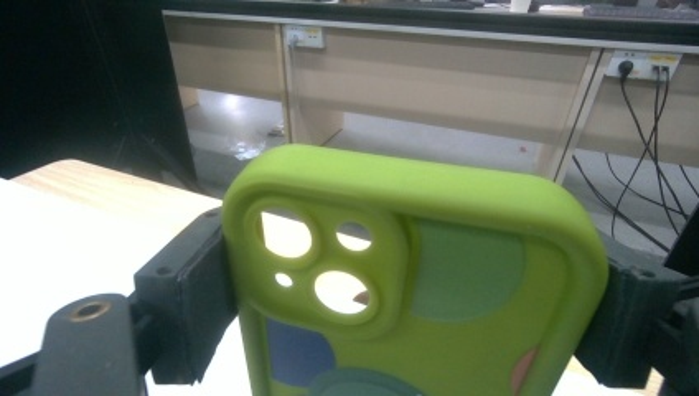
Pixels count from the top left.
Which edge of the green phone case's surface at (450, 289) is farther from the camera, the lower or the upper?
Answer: lower
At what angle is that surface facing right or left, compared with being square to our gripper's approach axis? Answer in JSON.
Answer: {"direction": "left", "degrees": 13}
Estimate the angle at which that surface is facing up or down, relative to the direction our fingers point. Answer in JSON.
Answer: {"direction": "down", "degrees": 6}
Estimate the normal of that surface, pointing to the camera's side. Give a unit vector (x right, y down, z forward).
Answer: (-0.22, 0.39, -0.89)
